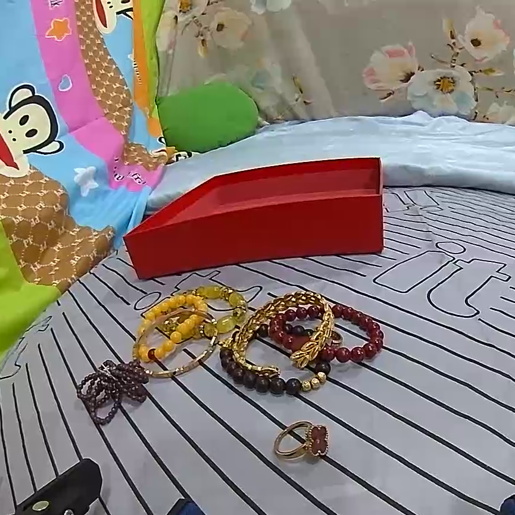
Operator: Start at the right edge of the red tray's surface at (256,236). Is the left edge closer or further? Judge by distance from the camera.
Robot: further
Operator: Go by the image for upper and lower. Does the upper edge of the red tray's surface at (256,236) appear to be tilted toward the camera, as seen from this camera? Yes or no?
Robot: yes
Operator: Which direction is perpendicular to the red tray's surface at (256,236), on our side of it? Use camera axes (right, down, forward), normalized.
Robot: x=-0.24, y=0.44, z=-0.87
